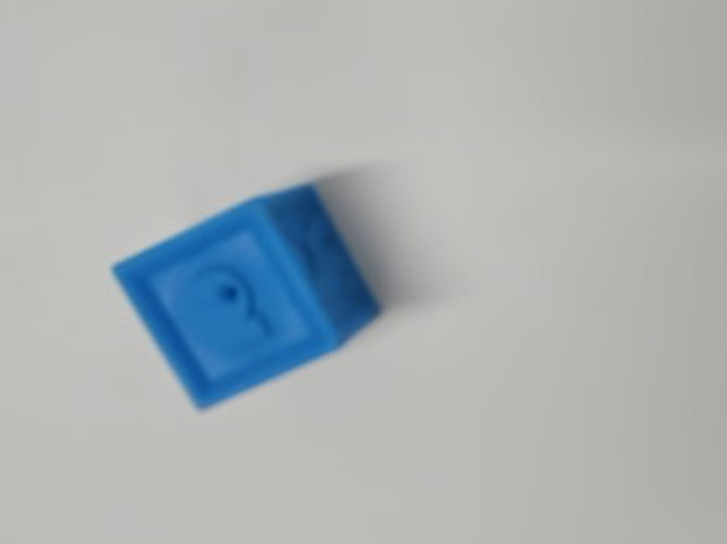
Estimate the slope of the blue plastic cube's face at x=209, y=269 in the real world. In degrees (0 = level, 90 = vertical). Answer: 1 degree
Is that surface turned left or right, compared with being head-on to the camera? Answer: left
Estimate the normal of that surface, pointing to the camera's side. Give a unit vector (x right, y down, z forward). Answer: x=-0.31, y=0.17, z=-0.93
